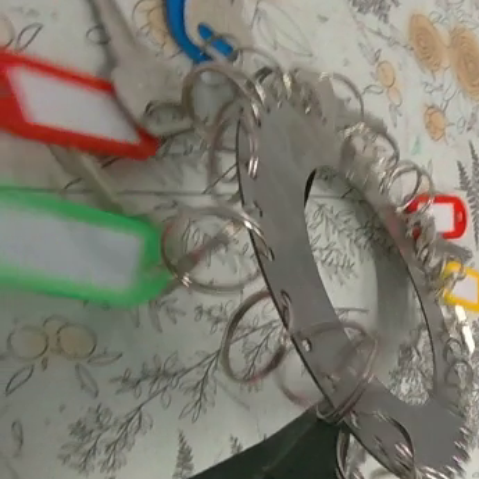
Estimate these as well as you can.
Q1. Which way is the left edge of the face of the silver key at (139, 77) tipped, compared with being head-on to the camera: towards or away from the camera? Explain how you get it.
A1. Normal (right, down, forward): [0.56, -0.17, -0.81]
Result: towards the camera

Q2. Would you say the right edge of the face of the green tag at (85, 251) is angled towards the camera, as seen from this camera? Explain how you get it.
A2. Normal (right, down, forward): [0.57, -0.16, -0.81]
Result: no

